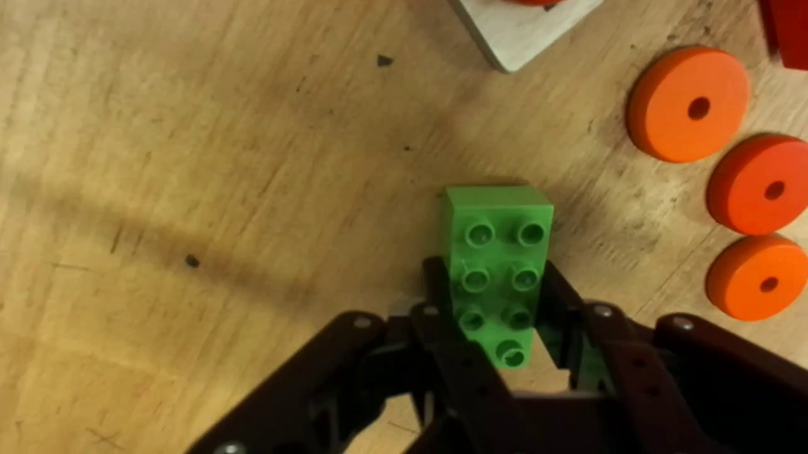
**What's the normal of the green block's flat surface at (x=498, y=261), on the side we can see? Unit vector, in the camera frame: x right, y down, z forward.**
[0.06, 0.38, -0.92]

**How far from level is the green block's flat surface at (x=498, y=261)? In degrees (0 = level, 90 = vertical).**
4°

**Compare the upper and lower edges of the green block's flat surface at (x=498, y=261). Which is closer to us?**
upper

